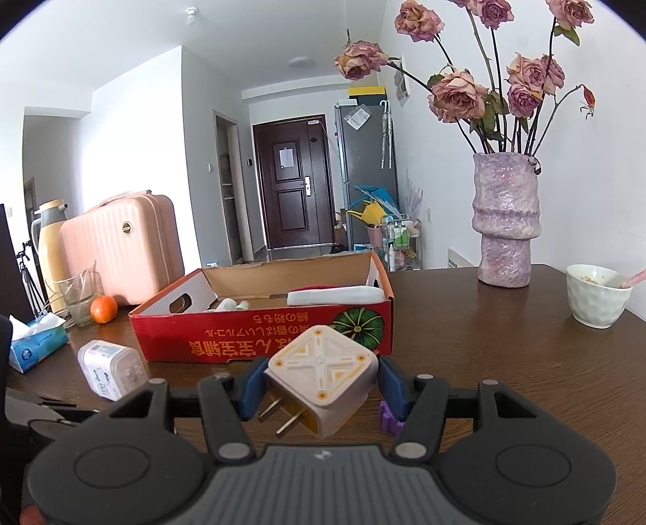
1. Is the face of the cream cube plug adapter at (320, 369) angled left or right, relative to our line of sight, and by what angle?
3 degrees left
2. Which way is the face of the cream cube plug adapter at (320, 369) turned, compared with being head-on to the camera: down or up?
up
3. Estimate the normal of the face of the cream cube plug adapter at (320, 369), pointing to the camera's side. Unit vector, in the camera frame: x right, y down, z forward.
[-0.03, -0.86, -0.51]
